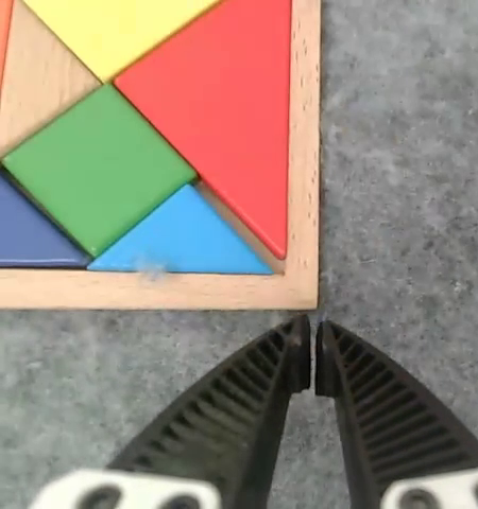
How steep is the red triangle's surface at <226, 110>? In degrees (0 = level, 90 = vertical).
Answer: 1°
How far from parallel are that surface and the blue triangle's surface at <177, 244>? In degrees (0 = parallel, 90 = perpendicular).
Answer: 1°
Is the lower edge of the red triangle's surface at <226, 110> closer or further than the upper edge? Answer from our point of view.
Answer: Closer
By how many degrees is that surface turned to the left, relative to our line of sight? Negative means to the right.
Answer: 2
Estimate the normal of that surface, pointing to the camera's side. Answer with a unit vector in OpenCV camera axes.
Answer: [-0.03, -0.12, -0.99]
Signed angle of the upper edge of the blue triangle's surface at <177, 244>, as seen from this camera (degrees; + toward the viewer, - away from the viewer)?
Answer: -9
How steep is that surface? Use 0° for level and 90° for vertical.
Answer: 1°
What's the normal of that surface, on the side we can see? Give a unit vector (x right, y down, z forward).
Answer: [-0.02, -0.13, -0.99]
